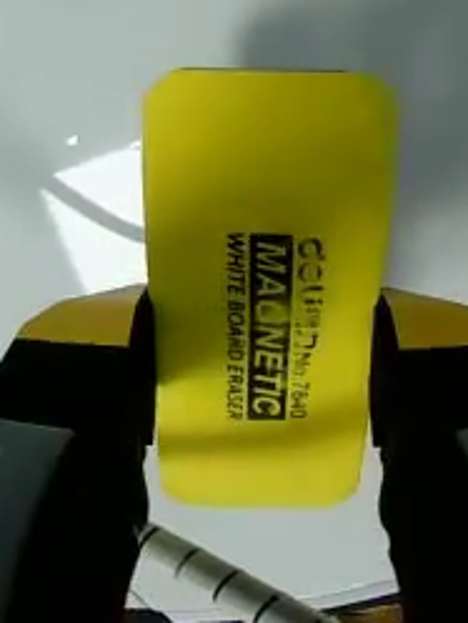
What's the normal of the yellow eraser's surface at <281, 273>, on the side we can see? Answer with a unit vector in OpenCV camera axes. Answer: (-0.03, 0.39, -0.92)
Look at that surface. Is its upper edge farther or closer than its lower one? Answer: closer
